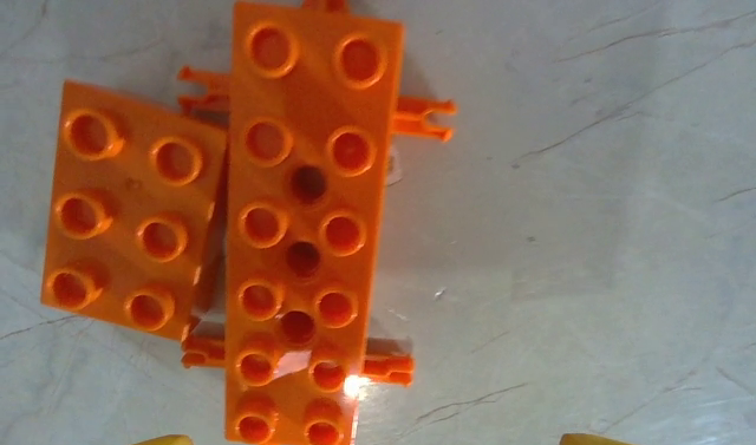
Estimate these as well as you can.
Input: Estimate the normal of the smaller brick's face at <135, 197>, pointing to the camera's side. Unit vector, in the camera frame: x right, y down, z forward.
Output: [0.05, 0.18, -0.98]
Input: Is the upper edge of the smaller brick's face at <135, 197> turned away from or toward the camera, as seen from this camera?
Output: Toward the camera.
